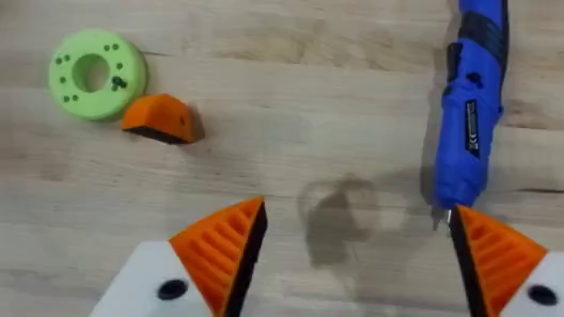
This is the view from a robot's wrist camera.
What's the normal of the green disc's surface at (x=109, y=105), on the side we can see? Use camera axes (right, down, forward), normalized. [-0.20, -0.10, -0.97]
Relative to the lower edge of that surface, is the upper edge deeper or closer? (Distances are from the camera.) Deeper.
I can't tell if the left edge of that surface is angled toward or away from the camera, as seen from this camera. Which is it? Away from the camera.
